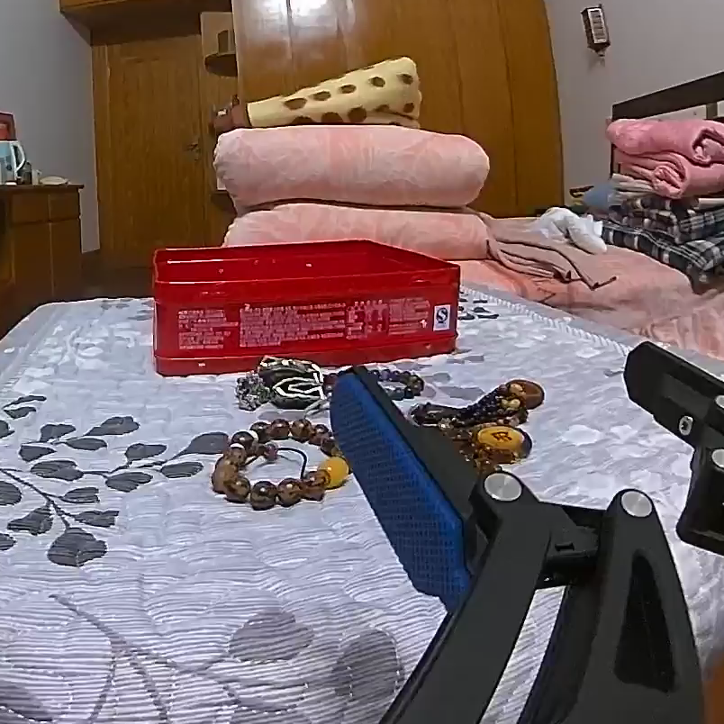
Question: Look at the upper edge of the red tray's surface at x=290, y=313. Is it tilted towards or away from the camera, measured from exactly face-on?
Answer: towards

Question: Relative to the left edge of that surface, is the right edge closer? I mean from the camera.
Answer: no

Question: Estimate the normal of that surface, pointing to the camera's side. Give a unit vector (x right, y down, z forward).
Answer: x=0.36, y=0.29, z=-0.89

